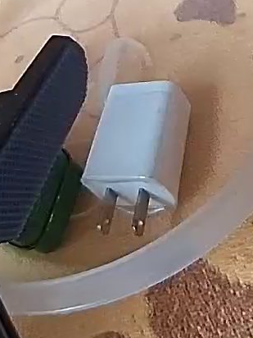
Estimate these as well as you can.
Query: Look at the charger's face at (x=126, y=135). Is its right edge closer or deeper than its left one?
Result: Closer
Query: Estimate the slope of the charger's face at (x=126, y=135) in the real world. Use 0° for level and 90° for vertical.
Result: 2 degrees
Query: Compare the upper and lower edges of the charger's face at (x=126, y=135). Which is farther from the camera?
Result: The upper edge
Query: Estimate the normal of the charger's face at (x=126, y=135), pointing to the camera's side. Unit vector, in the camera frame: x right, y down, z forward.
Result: [-0.44, -0.49, -0.76]
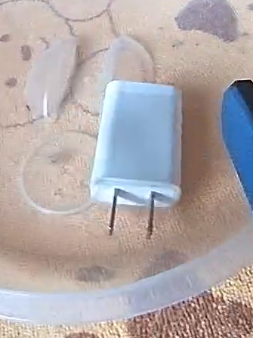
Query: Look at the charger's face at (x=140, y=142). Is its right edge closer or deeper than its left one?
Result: Closer
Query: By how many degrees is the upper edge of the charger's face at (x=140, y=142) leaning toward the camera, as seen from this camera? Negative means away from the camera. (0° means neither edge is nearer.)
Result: -32
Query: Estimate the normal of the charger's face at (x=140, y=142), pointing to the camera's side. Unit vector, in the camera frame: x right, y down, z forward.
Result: [-0.16, -0.48, -0.86]
